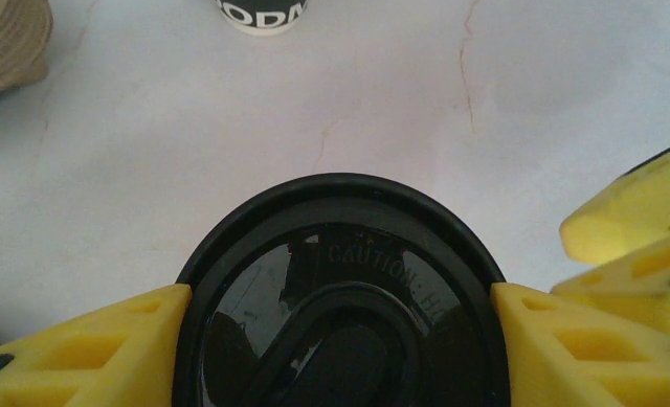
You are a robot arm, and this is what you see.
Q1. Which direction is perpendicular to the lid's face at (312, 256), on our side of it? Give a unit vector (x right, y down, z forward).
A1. [-0.03, -0.24, -0.97]

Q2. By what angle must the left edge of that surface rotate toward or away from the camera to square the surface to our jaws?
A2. Turn it 1° toward the camera

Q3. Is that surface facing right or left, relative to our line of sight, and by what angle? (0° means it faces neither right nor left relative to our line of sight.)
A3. 5° left

